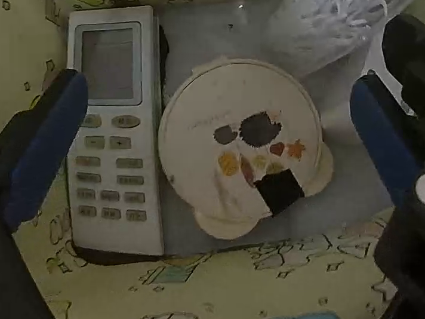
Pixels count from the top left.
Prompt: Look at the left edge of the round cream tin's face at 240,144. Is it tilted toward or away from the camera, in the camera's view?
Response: Toward.

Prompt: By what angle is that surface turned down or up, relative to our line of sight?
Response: 0°.

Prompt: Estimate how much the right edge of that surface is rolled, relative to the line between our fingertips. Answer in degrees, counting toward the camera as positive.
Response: -11

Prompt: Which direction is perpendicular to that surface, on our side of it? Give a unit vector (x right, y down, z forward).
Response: x=0.19, y=0.05, z=-0.98

